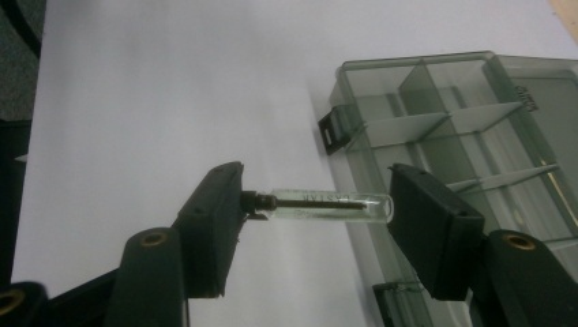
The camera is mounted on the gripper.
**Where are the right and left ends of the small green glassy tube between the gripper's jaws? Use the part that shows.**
(393, 209) and (241, 203)

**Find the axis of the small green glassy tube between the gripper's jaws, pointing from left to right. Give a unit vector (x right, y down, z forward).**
x=1.00, y=0.03, z=-0.08

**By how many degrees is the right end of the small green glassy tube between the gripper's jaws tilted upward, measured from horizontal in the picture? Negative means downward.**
-2

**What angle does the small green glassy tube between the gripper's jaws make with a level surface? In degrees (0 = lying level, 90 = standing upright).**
12°

